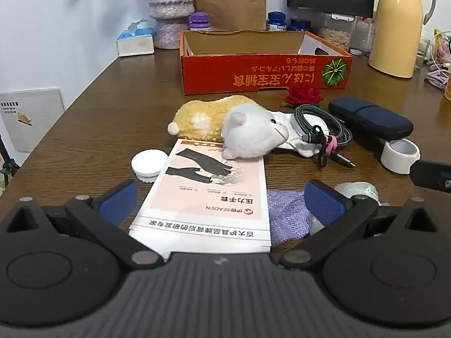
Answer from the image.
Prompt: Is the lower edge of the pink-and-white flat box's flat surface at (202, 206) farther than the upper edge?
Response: no

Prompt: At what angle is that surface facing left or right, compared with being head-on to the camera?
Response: 0°

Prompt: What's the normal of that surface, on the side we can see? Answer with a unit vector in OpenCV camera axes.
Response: (0.05, -0.84, -0.53)

